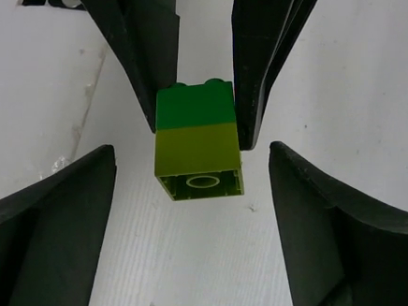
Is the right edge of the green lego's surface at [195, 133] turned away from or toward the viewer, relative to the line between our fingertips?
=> Toward.
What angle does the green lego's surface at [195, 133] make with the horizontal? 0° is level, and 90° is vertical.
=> 17°.
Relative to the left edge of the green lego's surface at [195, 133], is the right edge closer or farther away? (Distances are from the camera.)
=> Closer.
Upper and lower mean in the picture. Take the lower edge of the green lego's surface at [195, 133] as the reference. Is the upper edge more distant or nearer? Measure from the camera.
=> More distant.
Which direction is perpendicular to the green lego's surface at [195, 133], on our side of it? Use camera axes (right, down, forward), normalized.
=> [-0.17, -0.42, -0.89]
